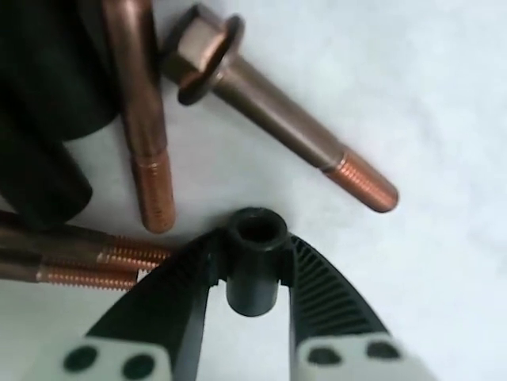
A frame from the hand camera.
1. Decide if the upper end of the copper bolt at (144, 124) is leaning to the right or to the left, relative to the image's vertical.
Left
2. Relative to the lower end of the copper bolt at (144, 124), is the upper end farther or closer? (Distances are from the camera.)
Closer
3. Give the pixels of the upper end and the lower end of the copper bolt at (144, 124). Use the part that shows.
(125, 0) and (161, 232)
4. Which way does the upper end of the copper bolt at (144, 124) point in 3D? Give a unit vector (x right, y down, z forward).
x=0.08, y=-0.72, z=-0.69
